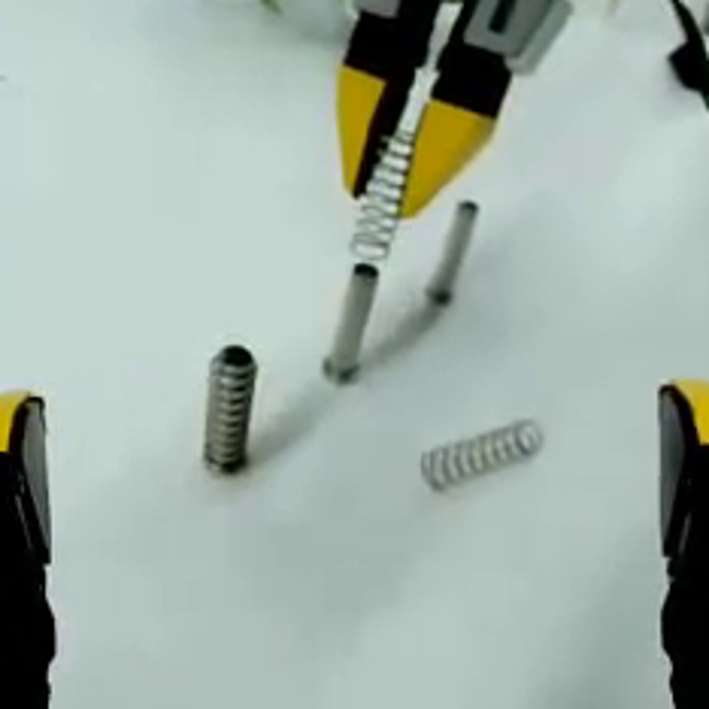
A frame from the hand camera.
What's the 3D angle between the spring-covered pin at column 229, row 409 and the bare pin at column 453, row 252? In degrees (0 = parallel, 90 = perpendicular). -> 2 degrees
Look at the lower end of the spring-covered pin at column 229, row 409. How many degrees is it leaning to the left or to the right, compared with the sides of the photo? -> 5 degrees to the left
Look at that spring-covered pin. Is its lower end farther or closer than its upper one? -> farther
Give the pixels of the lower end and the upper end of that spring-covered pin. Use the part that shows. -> column 223, row 473 and column 235, row 345
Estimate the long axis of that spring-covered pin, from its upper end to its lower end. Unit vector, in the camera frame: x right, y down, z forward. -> (-0.18, 0.73, 0.66)
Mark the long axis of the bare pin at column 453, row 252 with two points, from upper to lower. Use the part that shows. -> column 471, row 200 and column 435, row 304
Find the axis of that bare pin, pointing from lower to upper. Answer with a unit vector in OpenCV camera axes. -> (0.22, -0.72, -0.66)
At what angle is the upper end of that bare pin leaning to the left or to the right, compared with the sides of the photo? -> 19 degrees to the right
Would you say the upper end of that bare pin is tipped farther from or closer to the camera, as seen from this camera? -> closer to the camera
